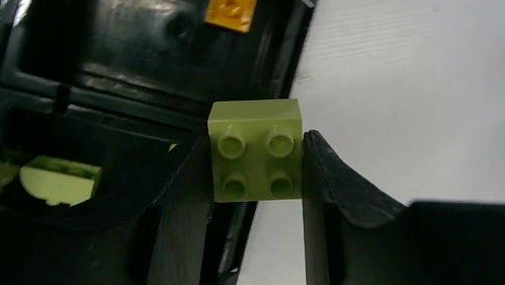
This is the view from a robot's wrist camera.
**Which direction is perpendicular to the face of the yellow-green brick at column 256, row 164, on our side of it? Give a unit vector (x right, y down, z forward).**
[-0.03, 0.50, -0.87]

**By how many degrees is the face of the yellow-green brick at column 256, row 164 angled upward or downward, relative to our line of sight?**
Downward by 33°.

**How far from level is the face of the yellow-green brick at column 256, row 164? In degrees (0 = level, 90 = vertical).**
21°.

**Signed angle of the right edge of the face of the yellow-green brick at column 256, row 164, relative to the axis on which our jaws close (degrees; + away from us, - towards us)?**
1

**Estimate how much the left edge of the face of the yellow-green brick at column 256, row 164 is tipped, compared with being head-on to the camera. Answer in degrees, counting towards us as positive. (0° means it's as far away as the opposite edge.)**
-1

